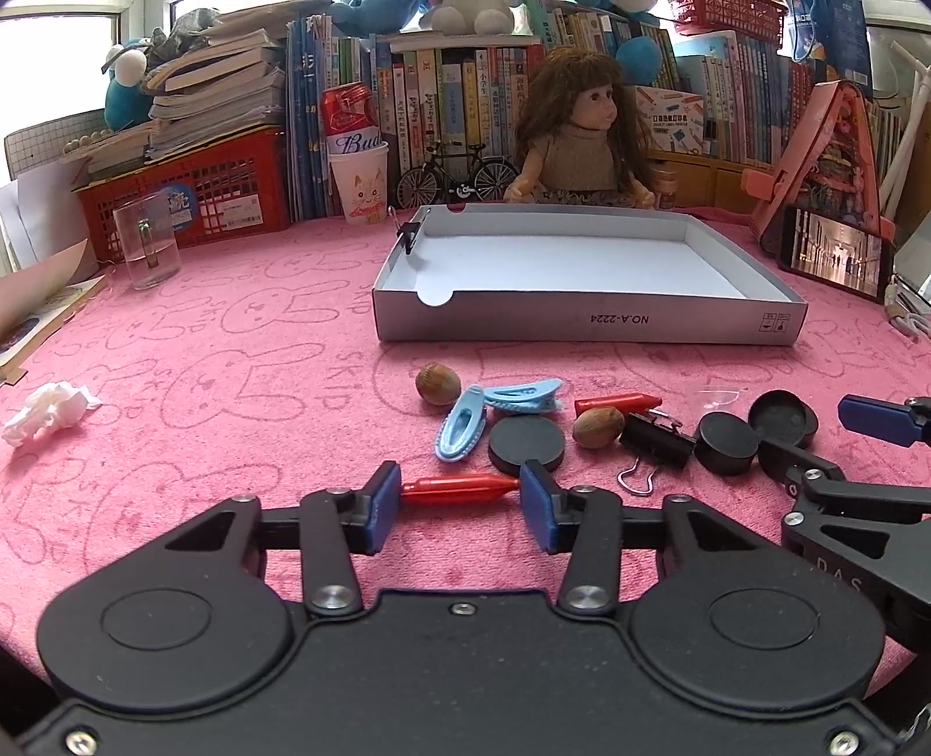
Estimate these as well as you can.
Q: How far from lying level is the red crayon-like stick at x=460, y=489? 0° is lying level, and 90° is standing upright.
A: 2°.
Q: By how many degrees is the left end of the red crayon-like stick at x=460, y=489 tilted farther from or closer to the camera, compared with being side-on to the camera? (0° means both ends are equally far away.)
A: Farther from the camera by 2°.
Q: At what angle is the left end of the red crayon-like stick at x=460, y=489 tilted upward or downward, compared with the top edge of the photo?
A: Downward by 4°.
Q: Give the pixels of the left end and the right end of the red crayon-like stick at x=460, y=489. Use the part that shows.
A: x=401, y=493 and x=518, y=484
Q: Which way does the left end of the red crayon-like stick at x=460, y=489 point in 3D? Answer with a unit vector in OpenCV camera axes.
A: [-1.00, 0.08, 0.01]
